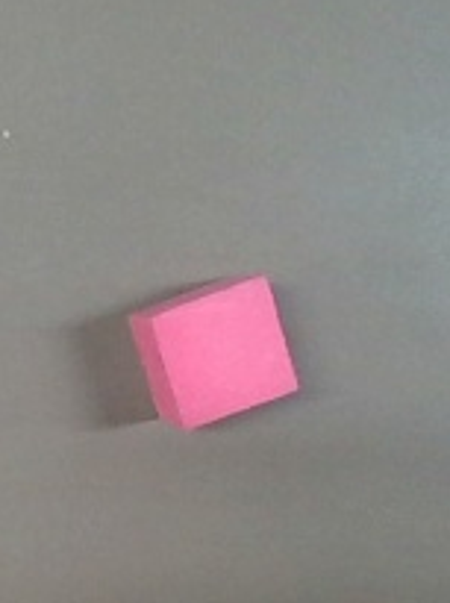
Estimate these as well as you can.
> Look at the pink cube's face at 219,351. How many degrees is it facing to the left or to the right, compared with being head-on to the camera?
to the right by 12°
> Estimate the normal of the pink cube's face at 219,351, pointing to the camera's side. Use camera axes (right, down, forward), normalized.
[0.22, -0.02, -0.98]
